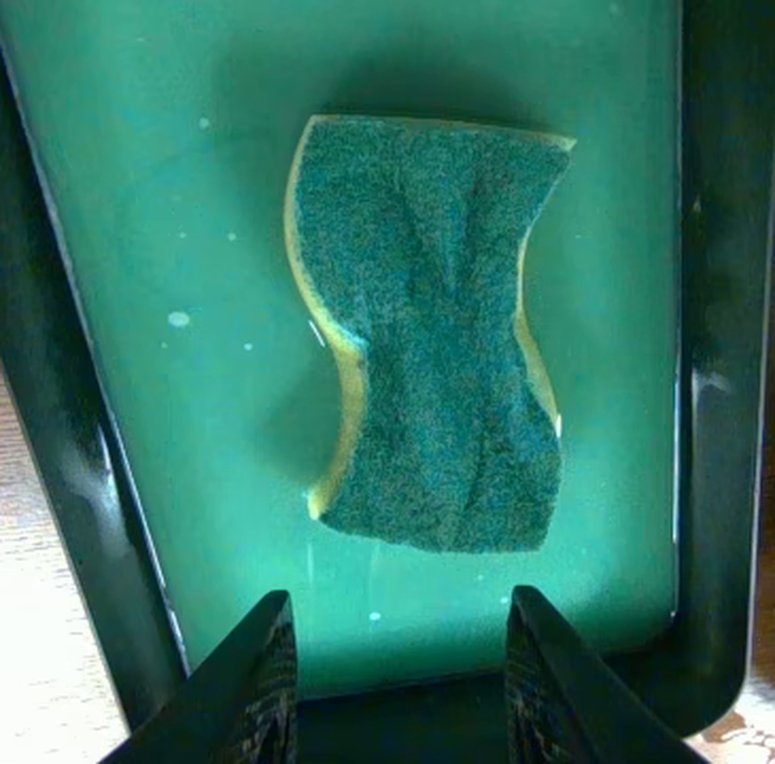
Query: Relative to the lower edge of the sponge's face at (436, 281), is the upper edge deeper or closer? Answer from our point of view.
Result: Closer
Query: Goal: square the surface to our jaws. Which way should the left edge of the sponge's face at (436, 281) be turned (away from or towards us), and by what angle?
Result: Turn it 3° away from us
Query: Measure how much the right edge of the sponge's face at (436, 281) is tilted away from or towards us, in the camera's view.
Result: 5° away
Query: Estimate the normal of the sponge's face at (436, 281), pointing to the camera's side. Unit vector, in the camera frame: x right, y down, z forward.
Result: x=0.02, y=0.37, z=-0.93
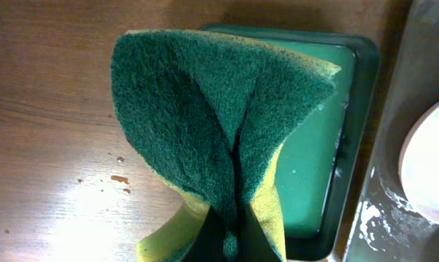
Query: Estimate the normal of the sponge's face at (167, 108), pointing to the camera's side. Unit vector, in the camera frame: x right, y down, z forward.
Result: x=0.01, y=0.06, z=-1.00
